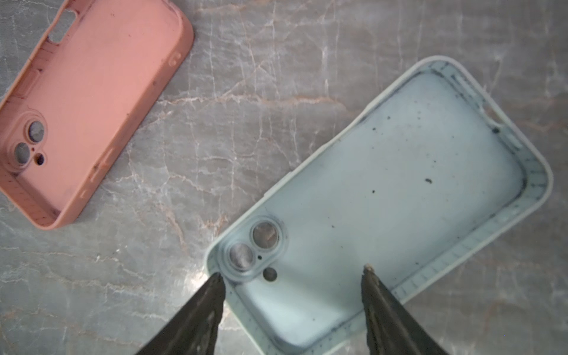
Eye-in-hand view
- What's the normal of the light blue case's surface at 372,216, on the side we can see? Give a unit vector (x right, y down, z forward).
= x=-0.19, y=0.04, z=-0.98
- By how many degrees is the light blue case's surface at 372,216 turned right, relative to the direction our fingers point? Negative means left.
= -11
